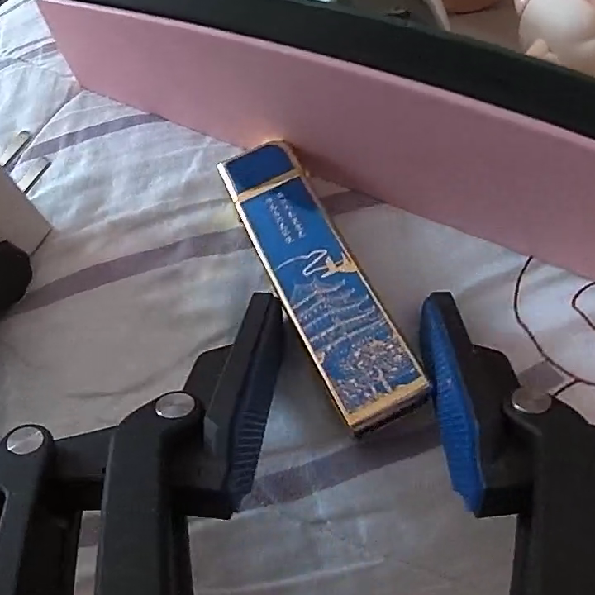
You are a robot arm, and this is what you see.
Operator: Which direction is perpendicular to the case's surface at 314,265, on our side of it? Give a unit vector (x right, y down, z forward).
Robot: [-0.15, -0.36, -0.92]
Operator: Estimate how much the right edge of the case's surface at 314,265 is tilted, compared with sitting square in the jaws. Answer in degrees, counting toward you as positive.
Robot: 4
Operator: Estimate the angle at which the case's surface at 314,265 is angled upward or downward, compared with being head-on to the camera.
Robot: 25 deg upward
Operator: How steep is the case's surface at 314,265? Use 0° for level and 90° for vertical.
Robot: 3 deg
